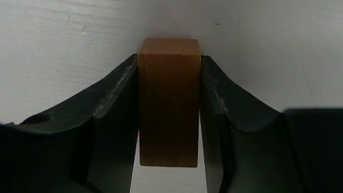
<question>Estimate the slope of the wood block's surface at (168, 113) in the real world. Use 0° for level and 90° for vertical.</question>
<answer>11 deg</answer>
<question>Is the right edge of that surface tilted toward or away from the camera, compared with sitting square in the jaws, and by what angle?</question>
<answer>Toward the camera by 1 deg</answer>
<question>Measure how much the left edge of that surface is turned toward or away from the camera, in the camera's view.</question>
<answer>Away from the camera by 4 deg</answer>
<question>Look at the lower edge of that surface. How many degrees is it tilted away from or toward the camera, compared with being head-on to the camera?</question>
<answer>Away from the camera by 27 deg</answer>
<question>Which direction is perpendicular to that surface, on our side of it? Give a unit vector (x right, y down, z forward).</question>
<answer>(-0.06, 0.41, -0.91)</answer>
